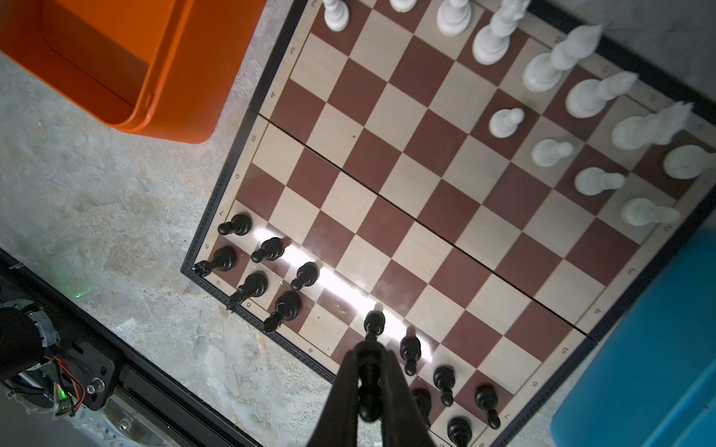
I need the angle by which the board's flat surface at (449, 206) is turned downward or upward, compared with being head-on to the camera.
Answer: 6 deg downward
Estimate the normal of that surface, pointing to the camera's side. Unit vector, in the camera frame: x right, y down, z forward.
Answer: (-0.19, 0.15, -0.97)
